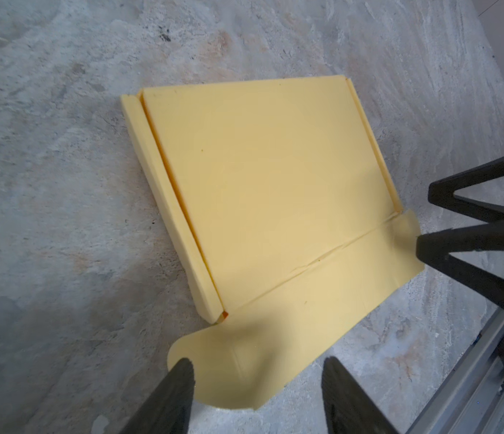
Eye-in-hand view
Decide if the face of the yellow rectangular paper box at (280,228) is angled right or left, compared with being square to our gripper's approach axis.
Right
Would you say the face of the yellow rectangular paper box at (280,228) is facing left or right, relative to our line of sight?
Right
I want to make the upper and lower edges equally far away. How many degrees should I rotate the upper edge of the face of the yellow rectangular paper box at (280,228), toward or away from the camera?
Turn it toward the camera by 13 deg
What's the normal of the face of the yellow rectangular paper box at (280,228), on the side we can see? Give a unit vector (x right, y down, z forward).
(0.41, -0.24, -0.88)
